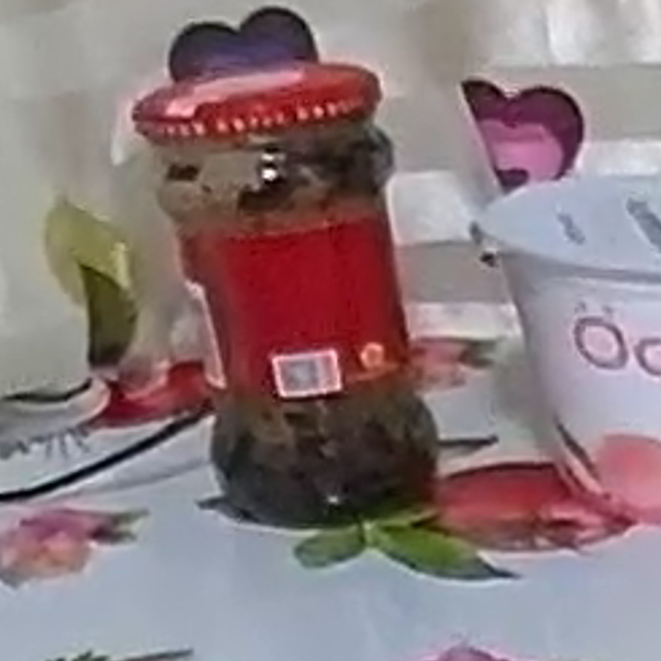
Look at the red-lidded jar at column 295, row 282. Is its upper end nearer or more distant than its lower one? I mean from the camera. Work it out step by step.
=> Ends: upper column 250, row 45; lower column 335, row 524
Axis, lower to upper (right, down, forward): [-0.12, -0.94, -0.33]
Result: Nearer.
